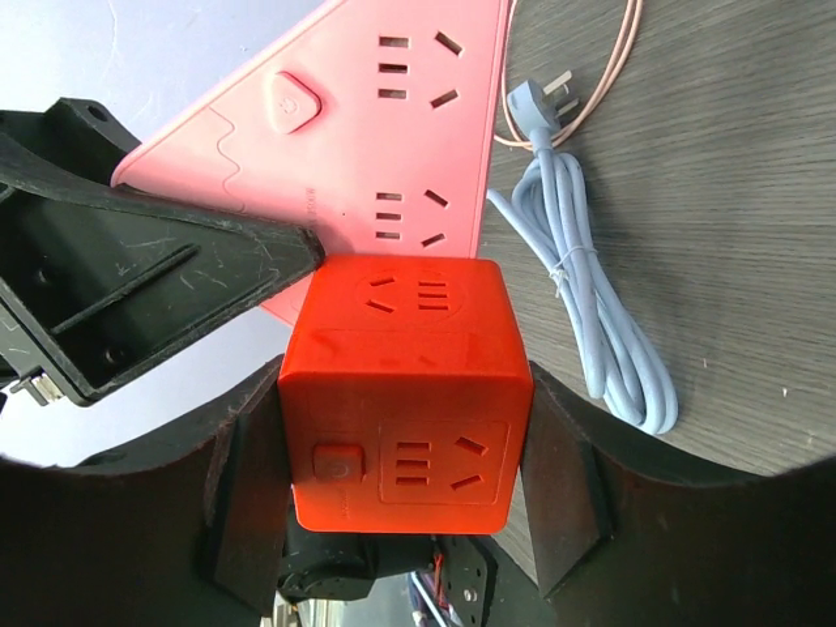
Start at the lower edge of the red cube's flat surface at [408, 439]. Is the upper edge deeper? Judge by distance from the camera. Nope.
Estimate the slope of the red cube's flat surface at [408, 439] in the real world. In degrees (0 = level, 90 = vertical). 71°.
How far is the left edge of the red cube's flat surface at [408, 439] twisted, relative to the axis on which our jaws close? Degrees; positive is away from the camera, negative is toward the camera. -1
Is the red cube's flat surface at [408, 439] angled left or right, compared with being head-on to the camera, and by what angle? 0°.
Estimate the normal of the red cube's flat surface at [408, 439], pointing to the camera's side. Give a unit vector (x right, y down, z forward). x=0.02, y=0.46, z=-0.89
